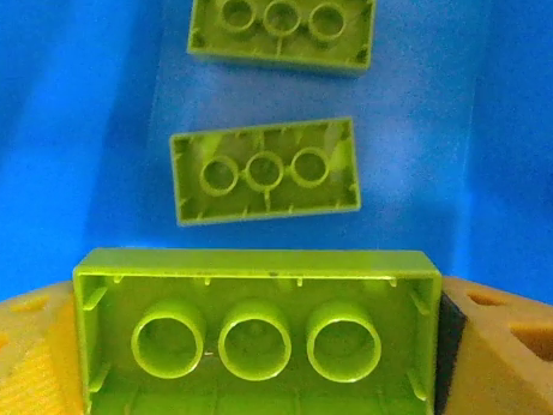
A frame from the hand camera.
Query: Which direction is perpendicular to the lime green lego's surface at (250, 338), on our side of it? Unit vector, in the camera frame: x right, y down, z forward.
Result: (0.00, 0.27, -0.96)
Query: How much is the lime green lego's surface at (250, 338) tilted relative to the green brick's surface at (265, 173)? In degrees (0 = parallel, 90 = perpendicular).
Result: 7°.
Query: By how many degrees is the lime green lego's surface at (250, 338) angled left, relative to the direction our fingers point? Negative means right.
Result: 2
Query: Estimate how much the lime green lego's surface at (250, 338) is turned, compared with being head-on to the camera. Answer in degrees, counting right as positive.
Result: -3
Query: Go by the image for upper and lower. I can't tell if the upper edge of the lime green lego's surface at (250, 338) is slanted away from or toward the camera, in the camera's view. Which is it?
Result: Toward the camera.
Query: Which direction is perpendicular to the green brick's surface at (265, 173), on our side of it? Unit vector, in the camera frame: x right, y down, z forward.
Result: (-0.02, 0.15, -0.99)
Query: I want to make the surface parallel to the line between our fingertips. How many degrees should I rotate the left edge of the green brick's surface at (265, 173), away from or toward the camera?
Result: Turn it 4° toward the camera.
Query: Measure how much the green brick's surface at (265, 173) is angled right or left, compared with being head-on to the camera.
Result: 3° left.
